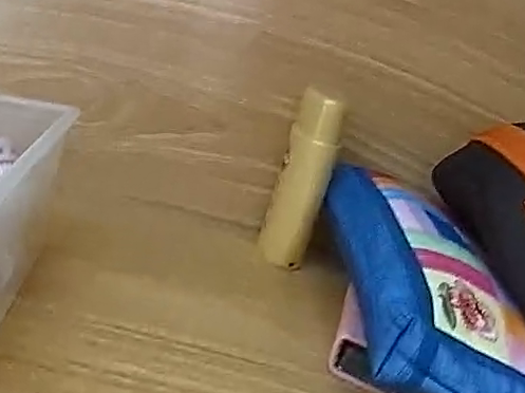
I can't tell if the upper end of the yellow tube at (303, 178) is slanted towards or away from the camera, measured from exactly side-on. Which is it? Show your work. Ends: upper (327, 91); lower (276, 266)
Axis, lower to upper (right, down, forward): [0.27, -0.92, -0.29]
Result: towards the camera
